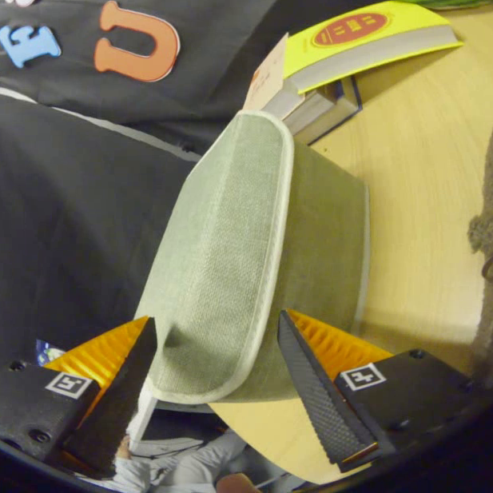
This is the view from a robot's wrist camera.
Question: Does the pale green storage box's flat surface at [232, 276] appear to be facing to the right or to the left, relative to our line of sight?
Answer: right

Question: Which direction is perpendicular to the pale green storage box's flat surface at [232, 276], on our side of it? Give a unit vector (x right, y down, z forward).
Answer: (0.22, -0.23, -0.95)

